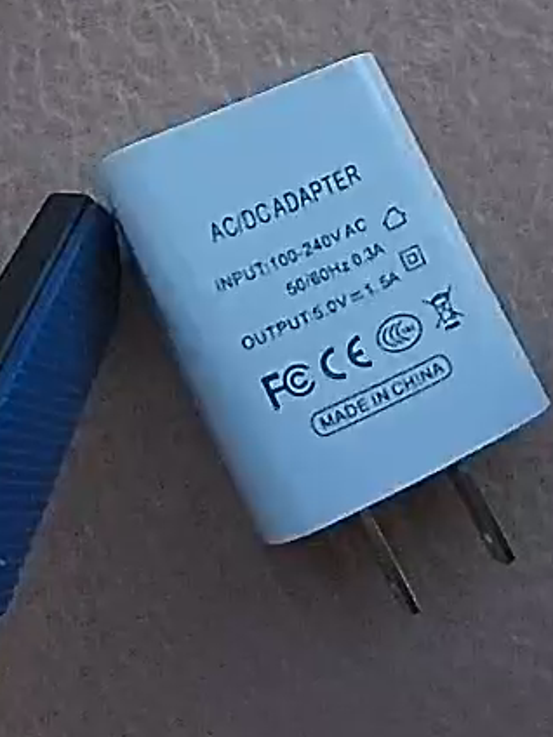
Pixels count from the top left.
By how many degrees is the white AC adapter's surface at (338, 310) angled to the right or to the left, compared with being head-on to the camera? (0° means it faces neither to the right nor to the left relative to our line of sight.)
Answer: 9° to the right
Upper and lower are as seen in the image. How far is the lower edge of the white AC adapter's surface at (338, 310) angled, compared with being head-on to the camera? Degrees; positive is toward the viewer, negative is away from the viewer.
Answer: 4
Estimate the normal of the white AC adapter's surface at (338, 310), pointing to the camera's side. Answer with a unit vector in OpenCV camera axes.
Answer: x=0.11, y=-0.01, z=-0.99
